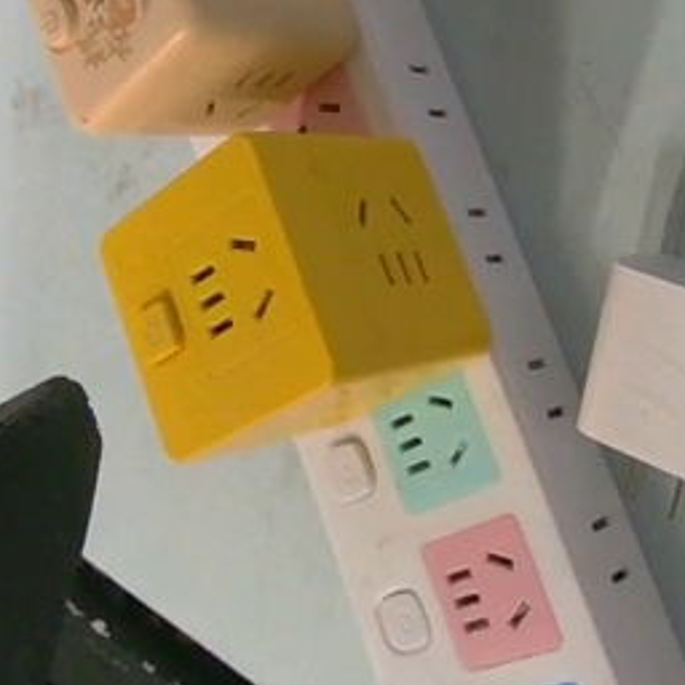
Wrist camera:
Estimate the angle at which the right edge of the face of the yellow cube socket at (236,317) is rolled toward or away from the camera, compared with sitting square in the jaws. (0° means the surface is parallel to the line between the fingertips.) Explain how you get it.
Normal (right, down, forward): x=-0.64, y=0.09, z=-0.76
Line between the fingertips: x=1.00, y=-0.01, z=-0.09
Result: toward by 35 degrees
